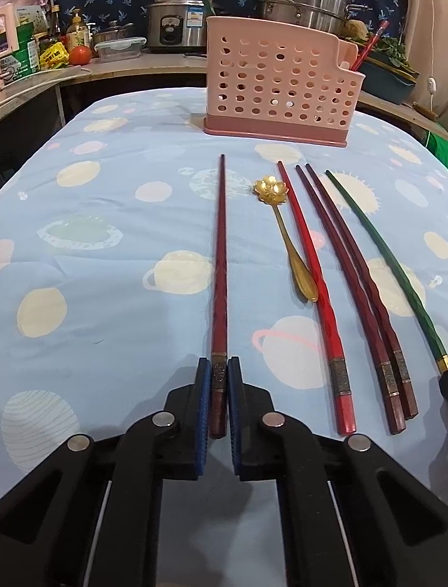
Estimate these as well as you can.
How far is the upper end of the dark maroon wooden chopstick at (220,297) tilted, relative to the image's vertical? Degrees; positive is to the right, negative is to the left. 1
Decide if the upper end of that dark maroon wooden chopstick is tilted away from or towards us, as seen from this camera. away
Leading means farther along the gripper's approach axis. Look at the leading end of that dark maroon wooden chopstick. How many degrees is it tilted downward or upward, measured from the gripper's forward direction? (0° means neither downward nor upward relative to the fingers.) up by 39 deg
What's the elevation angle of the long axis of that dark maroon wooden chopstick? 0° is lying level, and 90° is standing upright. 0 deg
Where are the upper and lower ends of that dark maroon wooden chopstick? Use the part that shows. (222,154) and (217,439)
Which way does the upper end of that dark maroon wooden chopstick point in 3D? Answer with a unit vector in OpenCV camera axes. (0.01, -0.81, 0.58)
